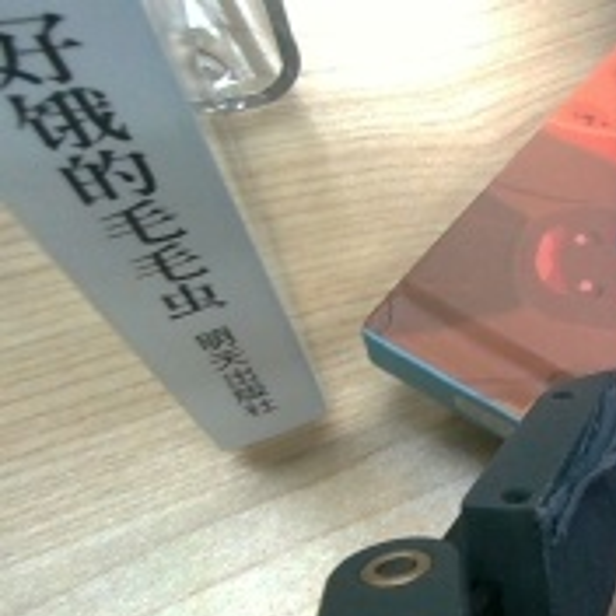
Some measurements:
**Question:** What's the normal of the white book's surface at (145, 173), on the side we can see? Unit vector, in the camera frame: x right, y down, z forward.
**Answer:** x=0.27, y=0.78, z=-0.56

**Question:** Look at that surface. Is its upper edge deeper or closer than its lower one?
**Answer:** Closer.

